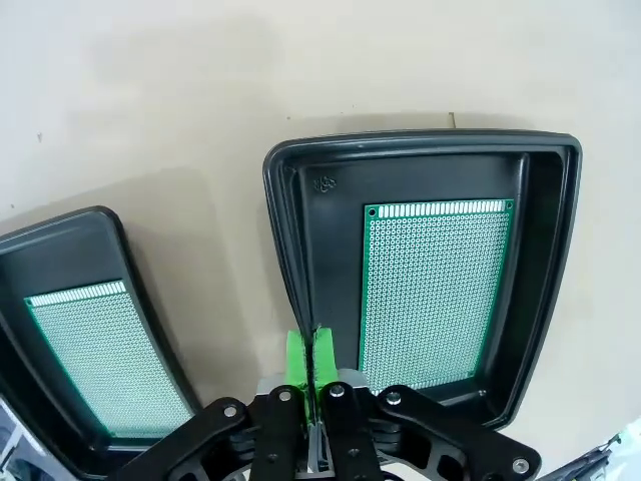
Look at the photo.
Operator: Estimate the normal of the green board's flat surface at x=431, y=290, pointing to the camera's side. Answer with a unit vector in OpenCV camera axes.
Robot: x=0.19, y=0.39, z=-0.90
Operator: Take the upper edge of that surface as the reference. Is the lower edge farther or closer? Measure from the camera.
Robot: farther
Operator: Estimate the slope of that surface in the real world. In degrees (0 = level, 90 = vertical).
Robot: 4°
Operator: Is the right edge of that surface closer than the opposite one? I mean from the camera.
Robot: no
